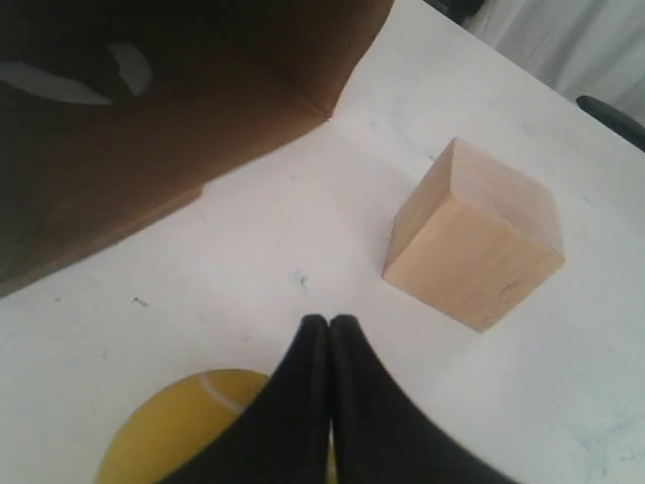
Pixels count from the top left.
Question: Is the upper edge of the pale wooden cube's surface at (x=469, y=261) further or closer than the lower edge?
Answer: closer

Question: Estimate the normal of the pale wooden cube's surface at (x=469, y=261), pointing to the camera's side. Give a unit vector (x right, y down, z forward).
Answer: (-0.27, 0.58, -0.77)

